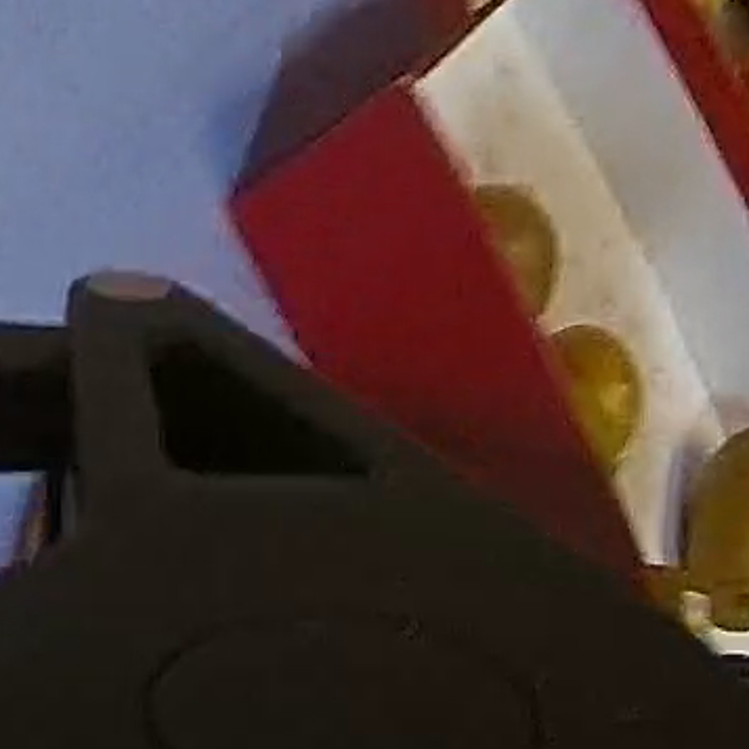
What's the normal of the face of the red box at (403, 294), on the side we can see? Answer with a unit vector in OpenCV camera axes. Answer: [-0.42, 0.39, -0.82]
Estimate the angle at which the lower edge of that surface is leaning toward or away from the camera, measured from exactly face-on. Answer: Away by 23 degrees
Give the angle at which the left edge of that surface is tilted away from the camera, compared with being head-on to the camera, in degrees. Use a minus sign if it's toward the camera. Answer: 25
